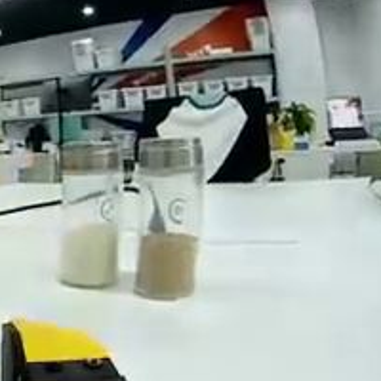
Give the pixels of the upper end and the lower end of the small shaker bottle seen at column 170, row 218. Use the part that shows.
column 167, row 138 and column 165, row 298
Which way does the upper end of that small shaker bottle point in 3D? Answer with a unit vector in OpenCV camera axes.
x=-0.03, y=-0.99, z=-0.11
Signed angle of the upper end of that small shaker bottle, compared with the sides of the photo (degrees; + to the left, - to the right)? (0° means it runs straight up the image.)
-1
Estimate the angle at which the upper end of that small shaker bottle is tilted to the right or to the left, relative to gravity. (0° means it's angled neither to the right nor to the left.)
2° to the left
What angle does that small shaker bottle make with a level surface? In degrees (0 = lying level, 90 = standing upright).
88°
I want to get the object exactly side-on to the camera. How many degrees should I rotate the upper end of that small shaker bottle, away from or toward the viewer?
turn it 11° away from the viewer
